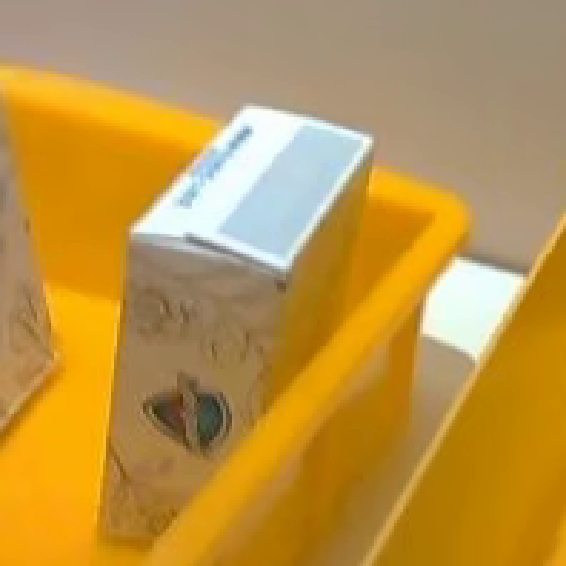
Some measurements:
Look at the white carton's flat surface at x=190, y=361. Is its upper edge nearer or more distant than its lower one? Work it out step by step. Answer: Normal (right, down, forward): x=-0.38, y=0.57, z=-0.73
Result: nearer
